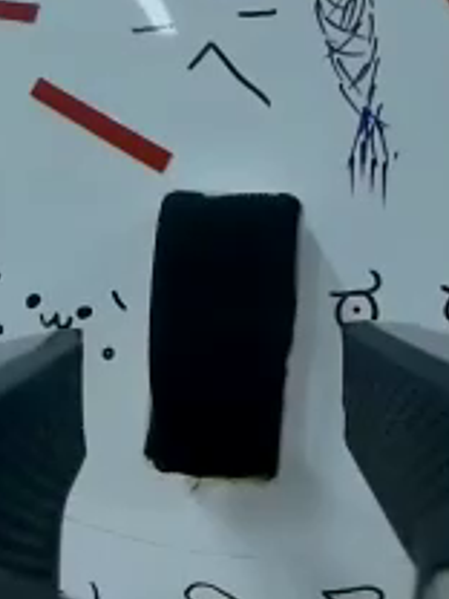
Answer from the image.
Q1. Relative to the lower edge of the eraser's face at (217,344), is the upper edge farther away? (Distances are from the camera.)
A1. No.

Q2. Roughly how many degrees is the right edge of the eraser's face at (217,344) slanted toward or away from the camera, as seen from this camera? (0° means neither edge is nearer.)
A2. Toward by 3 deg.

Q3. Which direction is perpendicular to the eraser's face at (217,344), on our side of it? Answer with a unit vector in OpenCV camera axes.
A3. x=-0.03, y=0.18, z=-0.98

